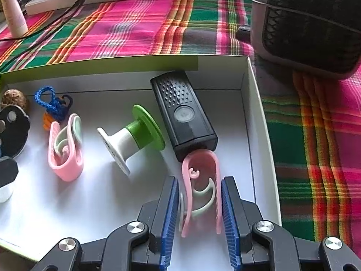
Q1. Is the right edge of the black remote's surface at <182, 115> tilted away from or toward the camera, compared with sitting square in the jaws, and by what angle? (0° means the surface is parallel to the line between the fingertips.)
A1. toward by 1 deg

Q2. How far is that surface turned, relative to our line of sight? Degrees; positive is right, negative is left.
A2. -5

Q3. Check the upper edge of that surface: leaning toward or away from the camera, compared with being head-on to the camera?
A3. away

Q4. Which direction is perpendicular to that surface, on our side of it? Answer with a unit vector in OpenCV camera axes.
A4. x=-0.08, y=-0.55, z=-0.83

